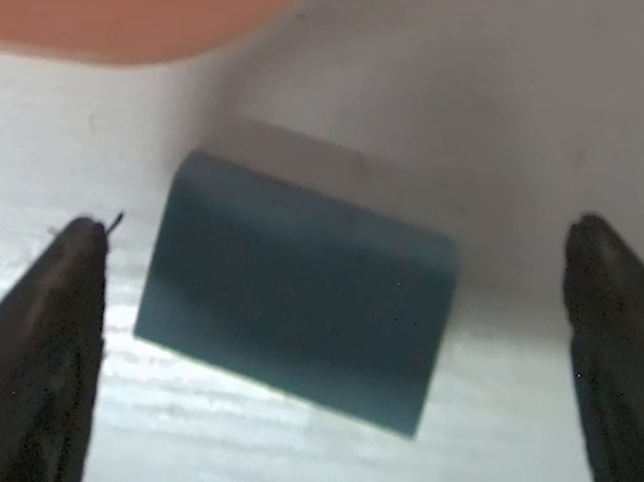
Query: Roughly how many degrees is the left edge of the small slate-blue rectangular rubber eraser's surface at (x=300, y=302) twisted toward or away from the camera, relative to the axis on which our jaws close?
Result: 3 degrees away
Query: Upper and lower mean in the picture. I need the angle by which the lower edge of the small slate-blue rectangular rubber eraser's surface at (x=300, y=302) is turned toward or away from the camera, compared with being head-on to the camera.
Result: 25 degrees away
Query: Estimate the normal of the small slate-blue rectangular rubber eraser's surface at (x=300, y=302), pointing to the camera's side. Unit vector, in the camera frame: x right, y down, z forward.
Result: [-0.08, 0.35, -0.93]
